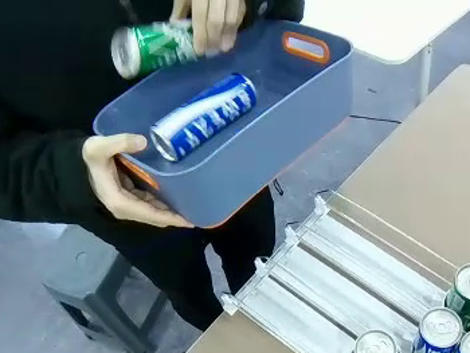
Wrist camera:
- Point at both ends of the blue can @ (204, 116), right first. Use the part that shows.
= (252, 84) and (157, 149)
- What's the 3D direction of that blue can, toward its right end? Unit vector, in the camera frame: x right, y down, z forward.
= [0.75, -0.57, 0.34]
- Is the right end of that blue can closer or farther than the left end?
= farther
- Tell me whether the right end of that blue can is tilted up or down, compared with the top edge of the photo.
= up
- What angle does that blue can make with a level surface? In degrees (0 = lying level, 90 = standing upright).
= 3°
